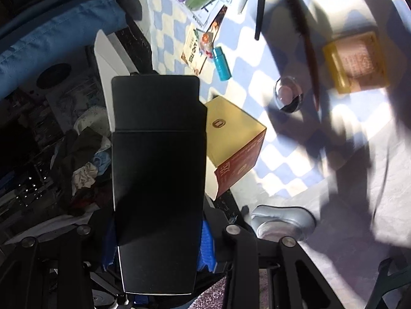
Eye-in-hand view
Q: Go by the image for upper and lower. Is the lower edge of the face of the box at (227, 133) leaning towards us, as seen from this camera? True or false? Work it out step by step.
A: Normal (right, down, forward): x=0.03, y=-0.58, z=-0.81
Result: True
